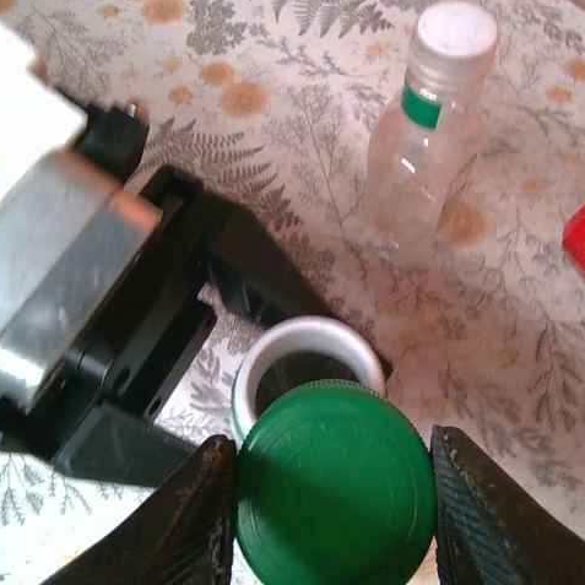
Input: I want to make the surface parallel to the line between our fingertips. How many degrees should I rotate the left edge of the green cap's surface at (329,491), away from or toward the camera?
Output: 0 deg
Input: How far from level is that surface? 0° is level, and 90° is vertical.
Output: 11 deg
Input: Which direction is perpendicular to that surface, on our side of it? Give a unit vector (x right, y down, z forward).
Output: (-0.07, -0.22, -0.97)
